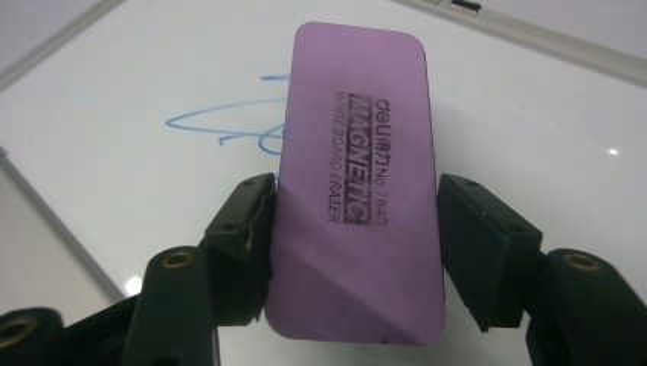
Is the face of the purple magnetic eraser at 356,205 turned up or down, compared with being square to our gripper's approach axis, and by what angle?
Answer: Up by 37°
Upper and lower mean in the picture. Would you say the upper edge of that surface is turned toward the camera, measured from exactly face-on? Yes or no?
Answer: No
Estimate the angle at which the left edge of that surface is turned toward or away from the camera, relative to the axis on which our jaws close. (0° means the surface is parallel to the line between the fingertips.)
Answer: Toward by 2°
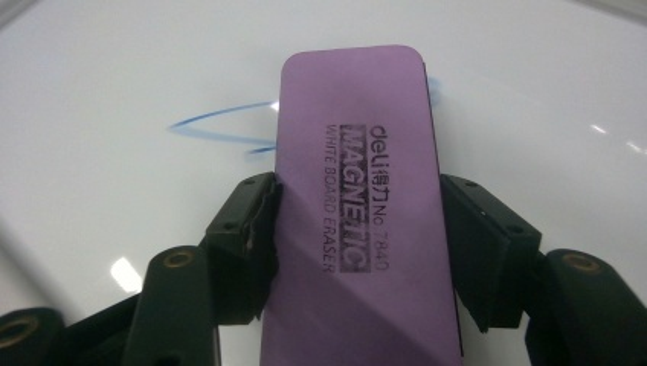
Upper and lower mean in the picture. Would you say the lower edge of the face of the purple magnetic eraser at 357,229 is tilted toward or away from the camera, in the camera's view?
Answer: Toward
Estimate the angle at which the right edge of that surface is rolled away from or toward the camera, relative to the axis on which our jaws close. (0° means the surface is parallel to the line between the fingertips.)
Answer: Toward by 5°
